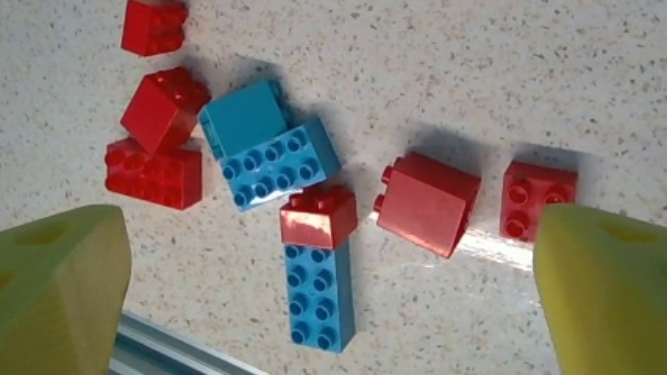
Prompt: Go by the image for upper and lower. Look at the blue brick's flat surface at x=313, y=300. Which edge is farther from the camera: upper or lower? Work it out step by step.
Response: Normal (right, down, forward): (-0.38, 0.34, -0.86)
Result: the lower edge

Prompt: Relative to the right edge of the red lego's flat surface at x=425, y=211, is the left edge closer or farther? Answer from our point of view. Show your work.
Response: Normal (right, down, forward): (-0.43, 0.31, -0.85)
Result: farther

